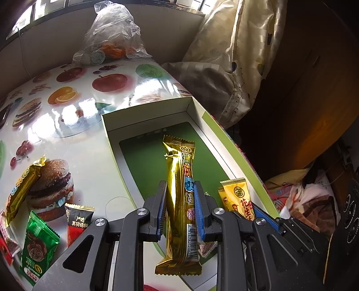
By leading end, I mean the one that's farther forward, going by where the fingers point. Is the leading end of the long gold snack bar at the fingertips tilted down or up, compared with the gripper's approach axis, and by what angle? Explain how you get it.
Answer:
Ends: upper (179, 135); lower (181, 276)
Axis, lower to upper (right, down, forward): (-0.01, -0.78, 0.62)
Fingers: (-0.02, -0.23, 0.97)
Result: up by 38 degrees
